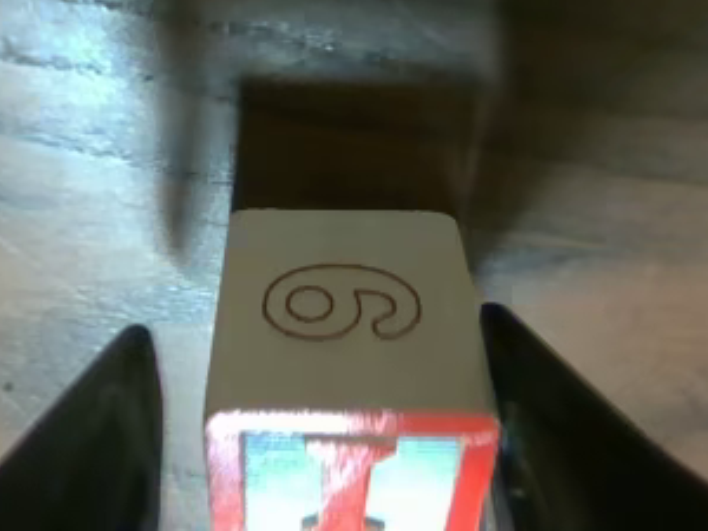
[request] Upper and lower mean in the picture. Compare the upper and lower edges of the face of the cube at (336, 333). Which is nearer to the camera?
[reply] lower
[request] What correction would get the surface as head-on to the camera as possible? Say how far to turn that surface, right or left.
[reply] turn it left by 2 deg
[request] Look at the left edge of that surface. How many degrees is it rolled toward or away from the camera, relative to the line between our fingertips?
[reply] 0 deg
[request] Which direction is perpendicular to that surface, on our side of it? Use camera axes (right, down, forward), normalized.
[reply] [0.05, -0.72, -0.69]
